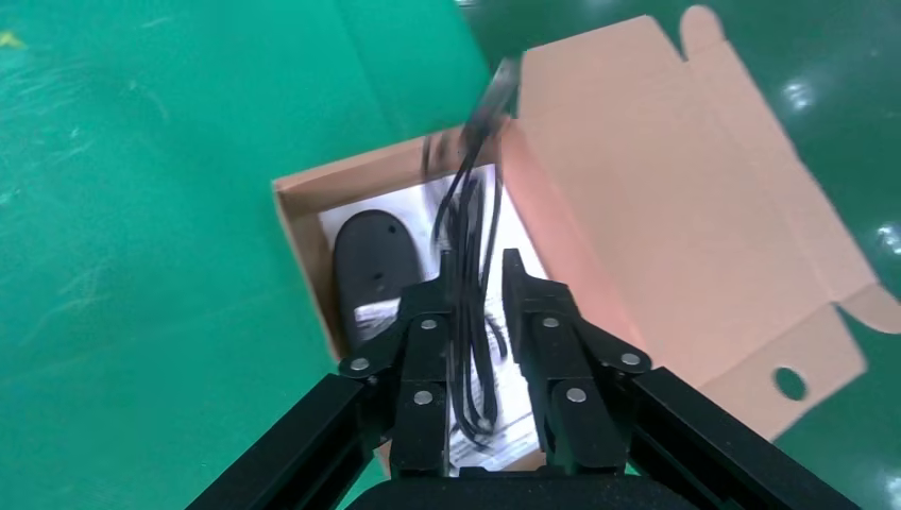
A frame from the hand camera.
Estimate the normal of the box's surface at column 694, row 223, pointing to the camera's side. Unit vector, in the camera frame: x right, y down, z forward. (0.24, -0.30, -0.92)
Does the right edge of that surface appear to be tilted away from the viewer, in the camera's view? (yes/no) yes
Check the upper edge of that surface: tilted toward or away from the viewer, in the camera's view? away
